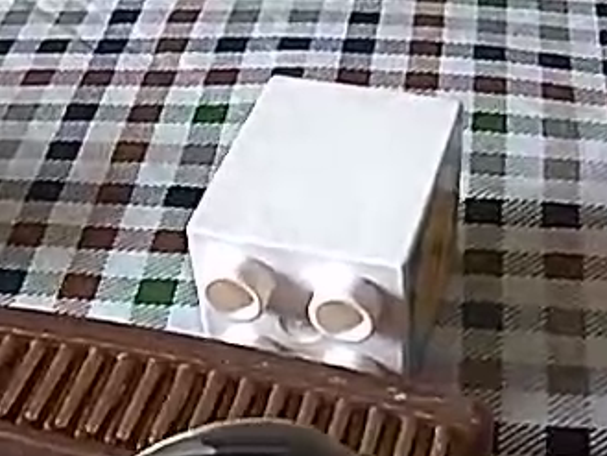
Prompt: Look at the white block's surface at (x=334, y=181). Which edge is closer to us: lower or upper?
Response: lower

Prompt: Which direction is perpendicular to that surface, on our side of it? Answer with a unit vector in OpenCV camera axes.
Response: (-0.07, -0.71, -0.70)

